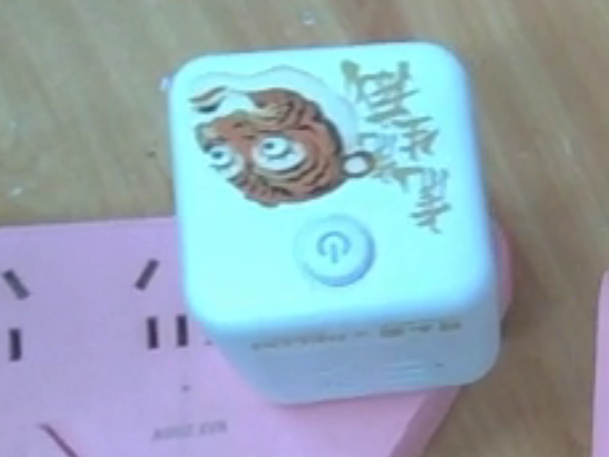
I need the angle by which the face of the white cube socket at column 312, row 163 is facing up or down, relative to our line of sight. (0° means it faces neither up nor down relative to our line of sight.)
up by 25 degrees
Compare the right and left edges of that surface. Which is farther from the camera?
left
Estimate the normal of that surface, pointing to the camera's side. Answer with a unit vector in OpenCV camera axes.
(-0.17, -0.37, -0.91)
